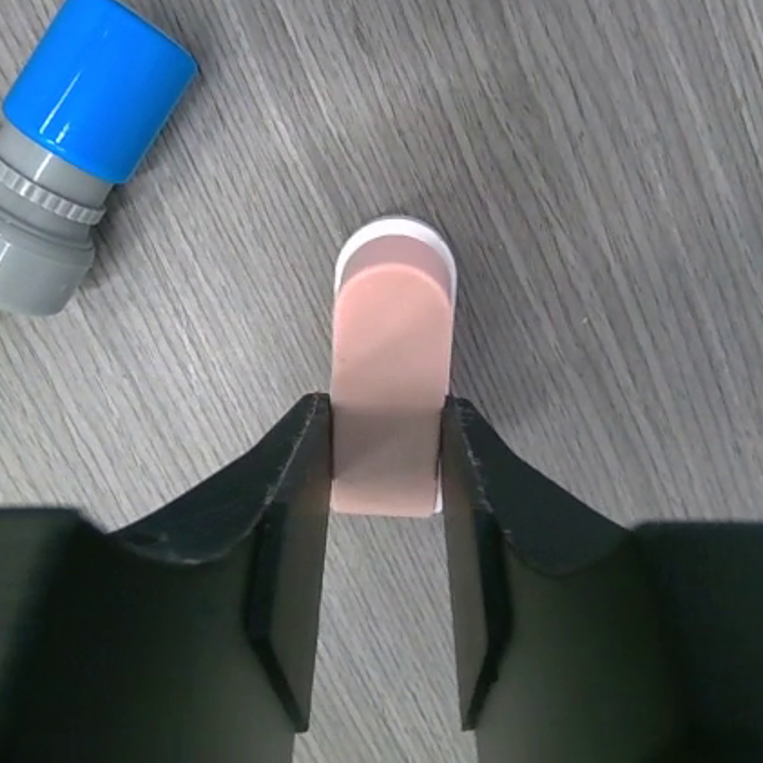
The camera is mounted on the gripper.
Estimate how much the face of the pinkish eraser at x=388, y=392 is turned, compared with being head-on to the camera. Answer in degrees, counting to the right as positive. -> 0
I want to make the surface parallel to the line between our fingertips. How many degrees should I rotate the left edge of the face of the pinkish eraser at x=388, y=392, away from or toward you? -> Turn it 1° away from me.
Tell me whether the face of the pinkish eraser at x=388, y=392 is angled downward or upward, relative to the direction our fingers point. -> Up.
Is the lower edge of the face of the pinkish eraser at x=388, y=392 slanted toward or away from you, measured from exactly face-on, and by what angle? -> 24° away.
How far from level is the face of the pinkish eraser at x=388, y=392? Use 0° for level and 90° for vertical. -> 6°.
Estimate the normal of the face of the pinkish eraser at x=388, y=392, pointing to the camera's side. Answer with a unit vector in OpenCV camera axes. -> (0.00, 0.39, -0.92)
